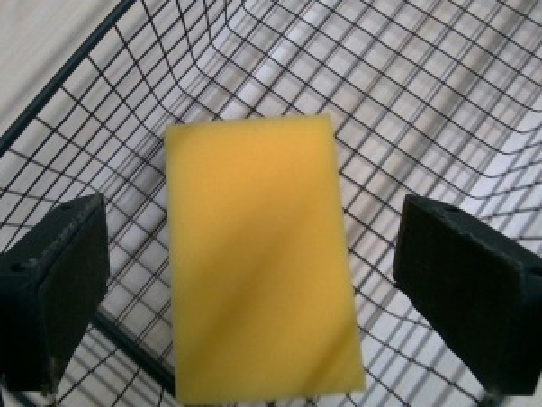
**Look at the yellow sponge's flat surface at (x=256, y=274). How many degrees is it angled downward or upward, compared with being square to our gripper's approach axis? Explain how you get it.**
Normal (right, down, forward): [0.10, -0.14, -0.99]
Fingers: [-0.13, -0.33, 0.94]
Result: 27° upward

